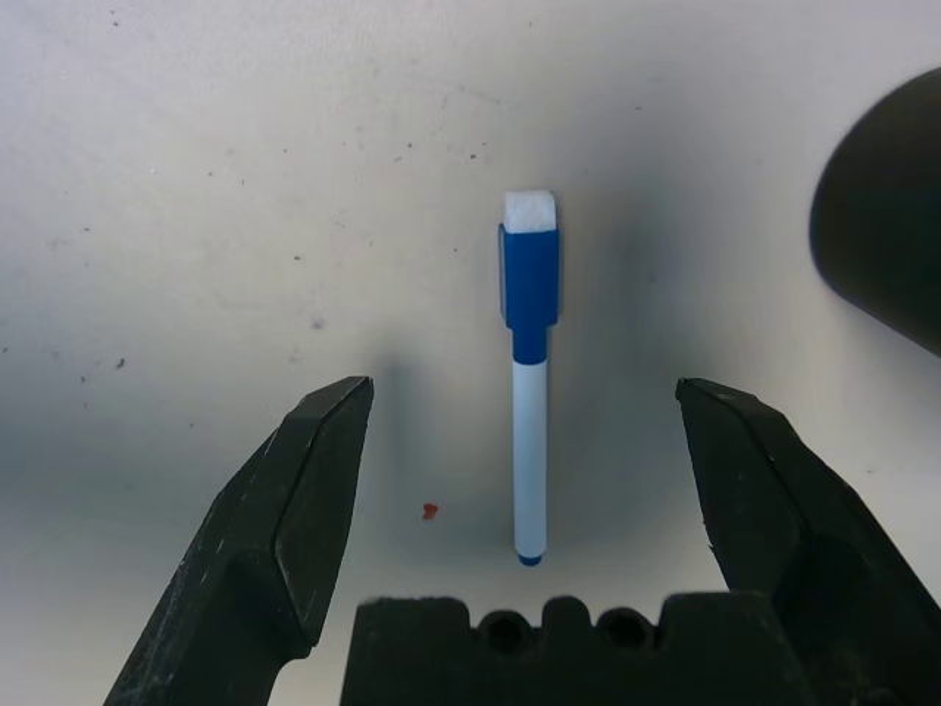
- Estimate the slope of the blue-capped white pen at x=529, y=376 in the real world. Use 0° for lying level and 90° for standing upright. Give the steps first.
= Ends: upper x=527, y=191; lower x=530, y=565
Axis, lower to upper (right, down, forward): (-0.06, -0.87, -0.49)
Up: (0.10, 0.44, -0.89)
Result: 2 deg
